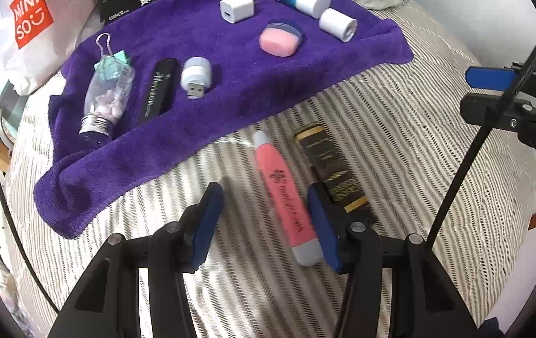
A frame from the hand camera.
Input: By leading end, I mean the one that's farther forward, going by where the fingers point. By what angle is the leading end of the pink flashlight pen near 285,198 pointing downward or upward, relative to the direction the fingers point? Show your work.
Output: Ends: upper 257,131; lower 314,264
Axis, lower to upper (right, down, forward): x=-0.36, y=-0.88, z=0.32
Fingers: x=-0.03, y=-0.42, z=0.91
Result: Upward by 45°.
